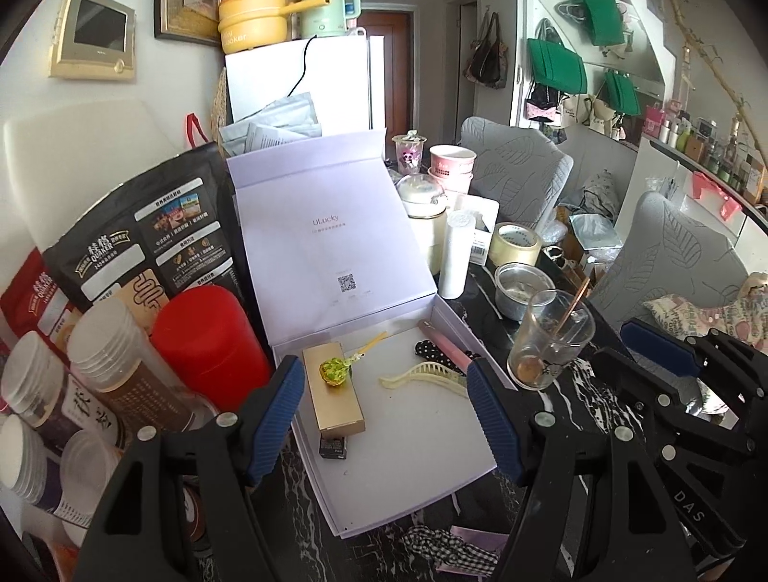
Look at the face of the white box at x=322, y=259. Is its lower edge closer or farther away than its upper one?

Closer.

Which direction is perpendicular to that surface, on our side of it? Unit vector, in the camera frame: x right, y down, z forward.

(0.22, -0.25, -0.94)

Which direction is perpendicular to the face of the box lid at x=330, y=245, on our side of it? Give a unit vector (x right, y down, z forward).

(0.22, -0.25, -0.94)

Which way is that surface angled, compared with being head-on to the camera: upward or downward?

Up.

